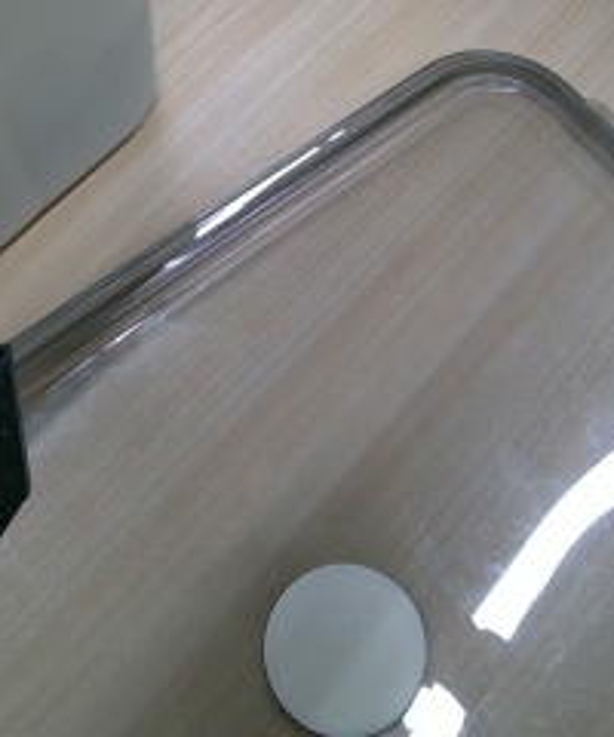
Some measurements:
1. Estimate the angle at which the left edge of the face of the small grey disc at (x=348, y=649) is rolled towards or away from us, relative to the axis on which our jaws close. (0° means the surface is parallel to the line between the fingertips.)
4° towards us.
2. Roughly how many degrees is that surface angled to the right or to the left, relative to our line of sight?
8° to the right.
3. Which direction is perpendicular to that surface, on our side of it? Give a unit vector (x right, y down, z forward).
x=0.08, y=-0.29, z=-0.96
